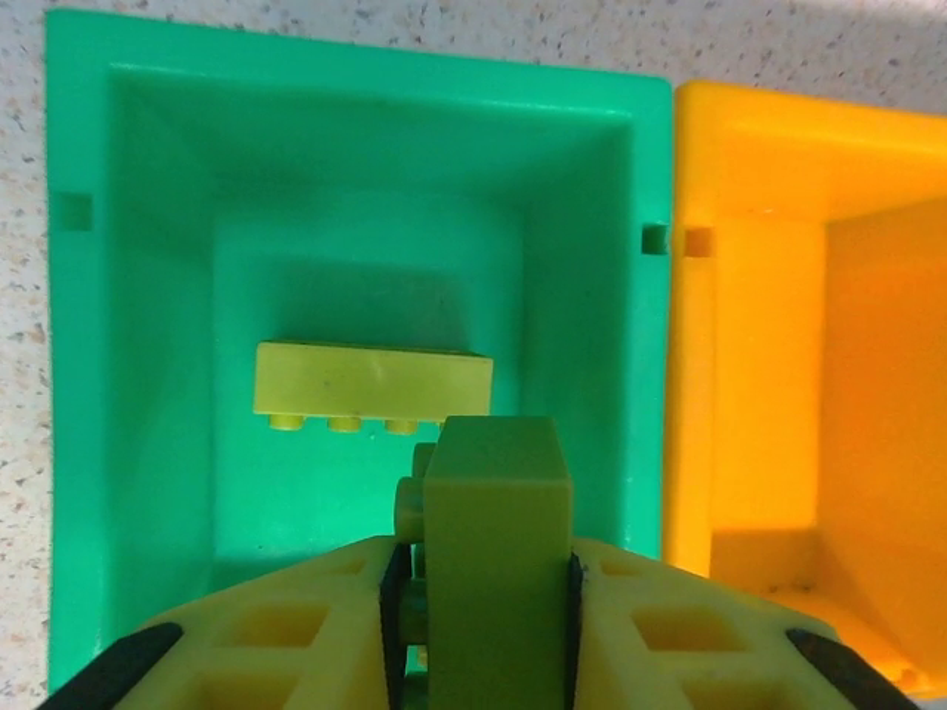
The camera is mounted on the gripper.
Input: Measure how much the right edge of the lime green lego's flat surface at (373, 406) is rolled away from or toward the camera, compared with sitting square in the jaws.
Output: away by 10°
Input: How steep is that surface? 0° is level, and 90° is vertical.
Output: 3°
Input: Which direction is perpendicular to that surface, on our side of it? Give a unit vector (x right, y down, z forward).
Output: x=0.15, y=0.02, z=-0.99
